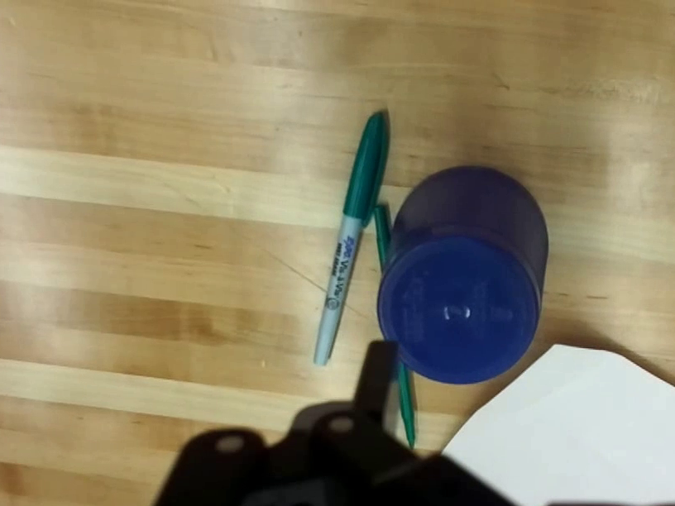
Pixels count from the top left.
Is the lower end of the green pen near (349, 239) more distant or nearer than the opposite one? more distant
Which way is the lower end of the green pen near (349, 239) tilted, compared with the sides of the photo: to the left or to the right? left
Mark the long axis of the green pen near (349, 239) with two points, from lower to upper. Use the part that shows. (318, 365) and (382, 110)
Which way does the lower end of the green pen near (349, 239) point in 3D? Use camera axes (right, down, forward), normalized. (-0.22, 0.90, 0.37)
